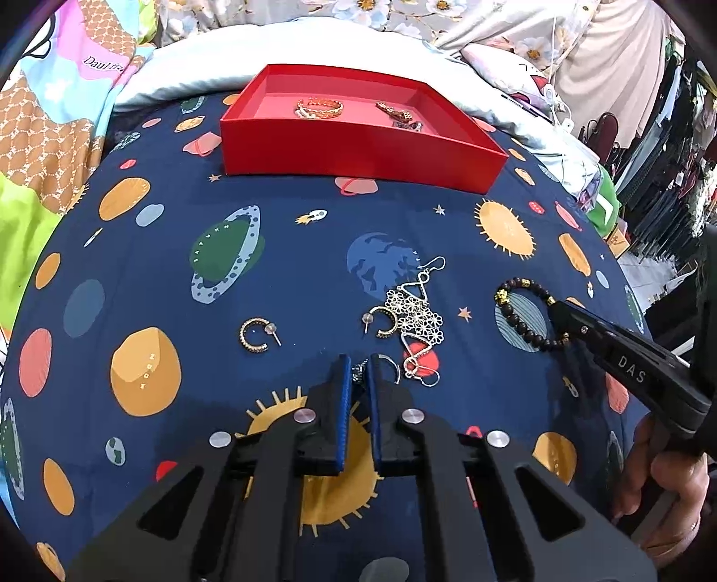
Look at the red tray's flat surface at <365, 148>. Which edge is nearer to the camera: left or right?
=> left
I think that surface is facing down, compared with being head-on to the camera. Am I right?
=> yes
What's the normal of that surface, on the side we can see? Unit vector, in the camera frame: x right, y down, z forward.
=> x=0.13, y=0.86, z=-0.49
